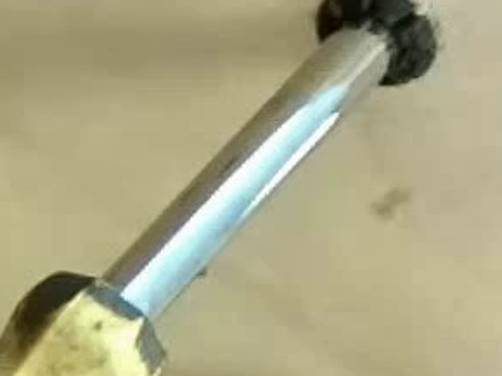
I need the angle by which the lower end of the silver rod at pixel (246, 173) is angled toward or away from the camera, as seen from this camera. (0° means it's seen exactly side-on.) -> 42 degrees toward
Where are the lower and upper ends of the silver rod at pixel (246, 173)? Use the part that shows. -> (128, 299) and (378, 33)
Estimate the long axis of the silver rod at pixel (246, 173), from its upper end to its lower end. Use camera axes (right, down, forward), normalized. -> [-0.49, 0.58, -0.65]
